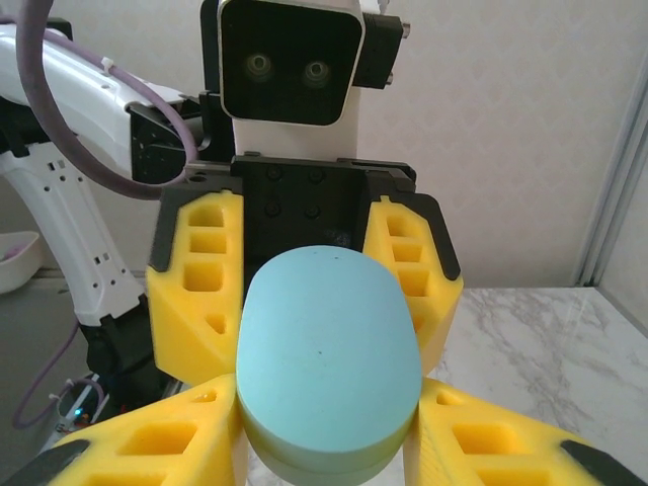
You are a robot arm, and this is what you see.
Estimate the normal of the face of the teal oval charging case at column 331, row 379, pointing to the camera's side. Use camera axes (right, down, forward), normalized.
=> (0.07, -0.62, -0.78)
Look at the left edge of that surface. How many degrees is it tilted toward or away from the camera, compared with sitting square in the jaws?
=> Toward by 5 degrees
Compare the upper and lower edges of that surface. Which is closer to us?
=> Lower
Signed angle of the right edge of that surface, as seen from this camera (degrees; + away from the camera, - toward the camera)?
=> 5
